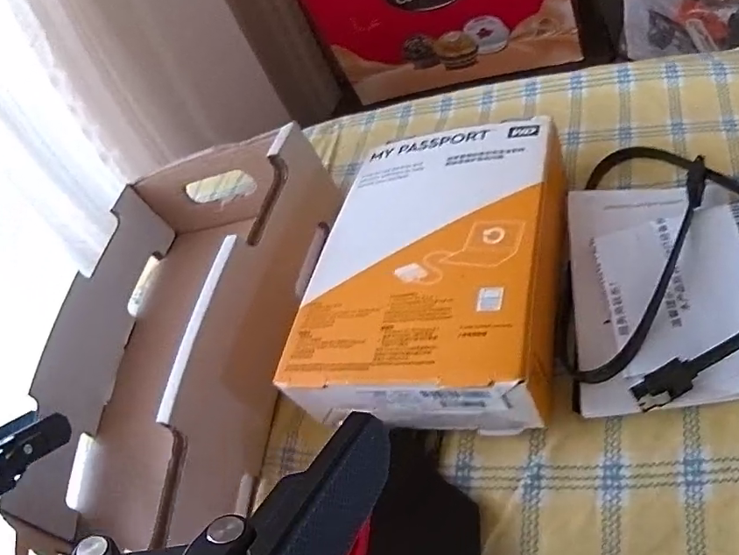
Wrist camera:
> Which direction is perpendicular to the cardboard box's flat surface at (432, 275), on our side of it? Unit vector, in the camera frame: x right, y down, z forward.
x=-0.45, y=-0.62, z=-0.65
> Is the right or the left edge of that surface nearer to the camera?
The right edge.
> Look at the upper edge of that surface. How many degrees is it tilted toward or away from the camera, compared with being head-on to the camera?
Away from the camera by 42 deg.
